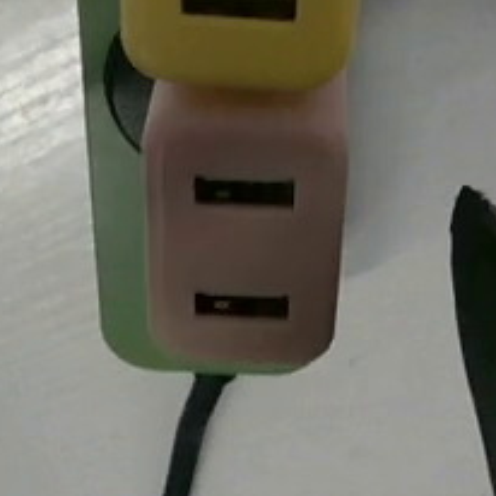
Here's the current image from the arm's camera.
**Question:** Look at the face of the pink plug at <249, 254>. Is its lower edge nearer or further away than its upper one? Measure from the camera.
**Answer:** Further away.

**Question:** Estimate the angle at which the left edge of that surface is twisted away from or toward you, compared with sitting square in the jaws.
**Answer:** Away from me by 3°.

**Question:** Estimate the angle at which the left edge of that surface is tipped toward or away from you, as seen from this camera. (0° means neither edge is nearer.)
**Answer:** Away from me by 4°.

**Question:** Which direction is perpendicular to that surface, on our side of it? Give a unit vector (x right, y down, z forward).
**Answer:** (-0.06, 0.60, -0.80)

